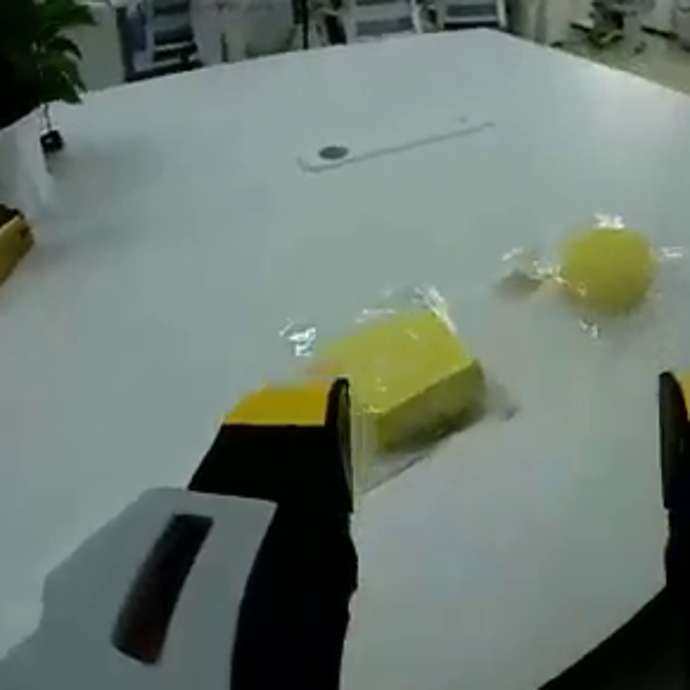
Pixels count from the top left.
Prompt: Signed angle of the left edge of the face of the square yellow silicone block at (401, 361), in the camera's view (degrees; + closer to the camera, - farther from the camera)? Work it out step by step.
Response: Normal (right, down, forward): (-0.15, -0.70, -0.70)
Result: -7

